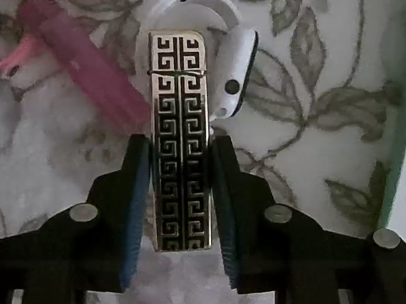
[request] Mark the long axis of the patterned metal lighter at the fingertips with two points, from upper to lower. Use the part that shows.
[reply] (177,30) and (185,252)
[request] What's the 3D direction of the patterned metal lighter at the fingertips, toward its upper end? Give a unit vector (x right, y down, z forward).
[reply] (-0.04, -1.00, -0.03)
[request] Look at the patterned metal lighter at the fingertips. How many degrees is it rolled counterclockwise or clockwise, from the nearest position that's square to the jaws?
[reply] CCW by 2°
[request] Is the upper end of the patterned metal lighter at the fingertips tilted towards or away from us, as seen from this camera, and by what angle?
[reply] 0°
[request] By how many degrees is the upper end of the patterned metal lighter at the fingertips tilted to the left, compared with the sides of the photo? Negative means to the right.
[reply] 2
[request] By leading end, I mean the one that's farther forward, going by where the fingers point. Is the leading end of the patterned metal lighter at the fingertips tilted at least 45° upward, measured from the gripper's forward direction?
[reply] Yes
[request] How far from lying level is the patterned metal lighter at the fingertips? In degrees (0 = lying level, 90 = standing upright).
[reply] 5°
